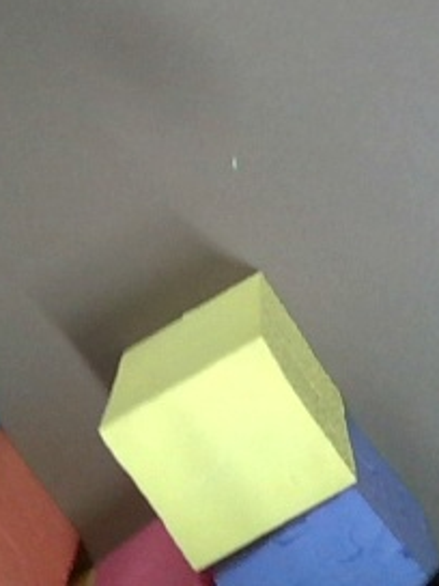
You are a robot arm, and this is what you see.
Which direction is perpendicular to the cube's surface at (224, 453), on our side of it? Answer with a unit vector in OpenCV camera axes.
x=-0.03, y=0.32, z=-0.95
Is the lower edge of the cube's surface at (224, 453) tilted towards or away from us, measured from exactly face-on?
Away from us.
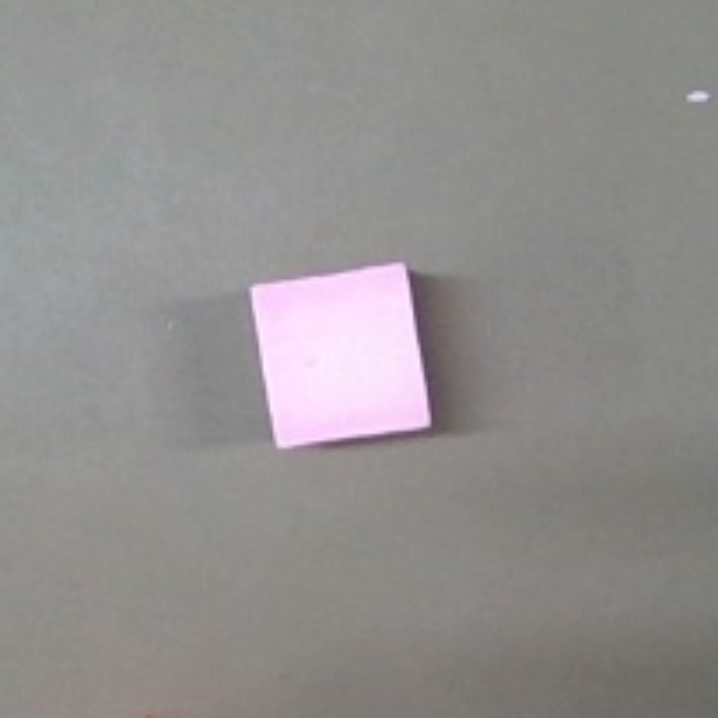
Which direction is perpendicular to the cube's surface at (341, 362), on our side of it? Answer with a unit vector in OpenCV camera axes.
x=-0.04, y=0.01, z=-1.00
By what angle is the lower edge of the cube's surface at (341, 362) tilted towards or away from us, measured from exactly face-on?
Away from us by 1°.
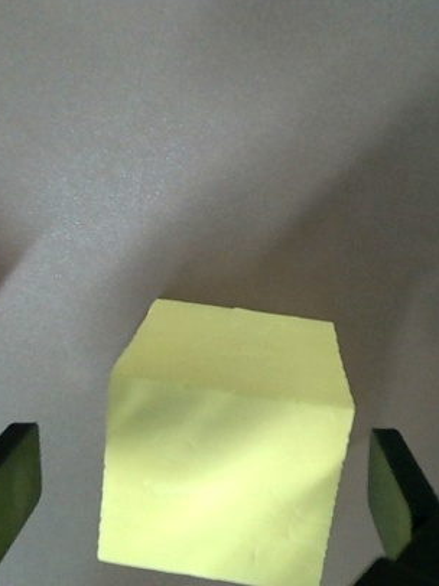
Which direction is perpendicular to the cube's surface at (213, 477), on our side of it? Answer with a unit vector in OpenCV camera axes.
x=-0.07, y=0.30, z=-0.95
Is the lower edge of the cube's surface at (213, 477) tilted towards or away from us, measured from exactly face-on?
Away from us.
